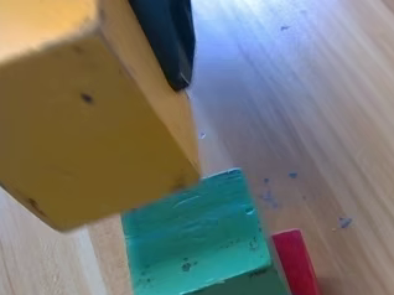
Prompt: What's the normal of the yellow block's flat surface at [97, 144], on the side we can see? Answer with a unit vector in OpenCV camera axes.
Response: x=0.13, y=0.59, z=-0.80

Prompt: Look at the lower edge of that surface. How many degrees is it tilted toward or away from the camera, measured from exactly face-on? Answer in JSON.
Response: {"direction": "away", "degrees": 36}

